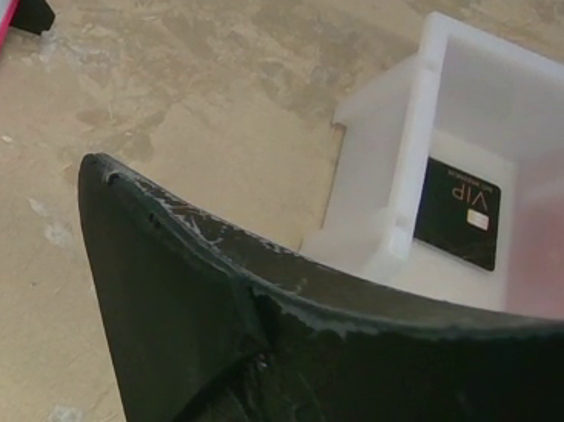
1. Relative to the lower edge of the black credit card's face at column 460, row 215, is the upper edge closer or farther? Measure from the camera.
farther
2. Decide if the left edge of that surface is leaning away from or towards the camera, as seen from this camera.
towards the camera
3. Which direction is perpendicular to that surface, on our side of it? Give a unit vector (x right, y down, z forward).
(0.50, -0.23, -0.84)
